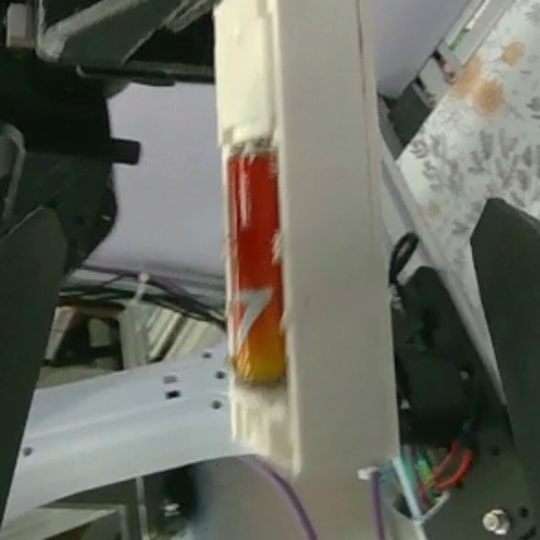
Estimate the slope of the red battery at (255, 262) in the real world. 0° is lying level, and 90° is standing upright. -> 11°
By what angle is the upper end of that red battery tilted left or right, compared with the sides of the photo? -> 3° left
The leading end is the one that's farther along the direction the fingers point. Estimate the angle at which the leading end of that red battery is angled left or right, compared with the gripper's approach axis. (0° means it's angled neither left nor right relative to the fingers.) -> 3° left
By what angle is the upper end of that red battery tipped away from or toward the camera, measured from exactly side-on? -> 1° away
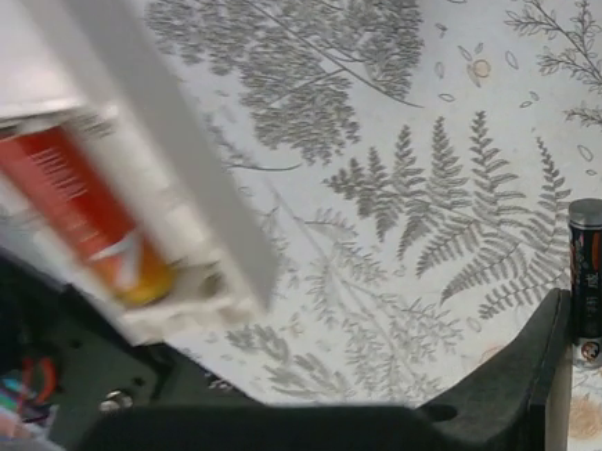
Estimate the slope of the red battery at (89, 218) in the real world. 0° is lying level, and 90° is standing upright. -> 21°
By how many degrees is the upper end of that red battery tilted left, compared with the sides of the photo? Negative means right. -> 40
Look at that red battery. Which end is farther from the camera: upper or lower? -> lower
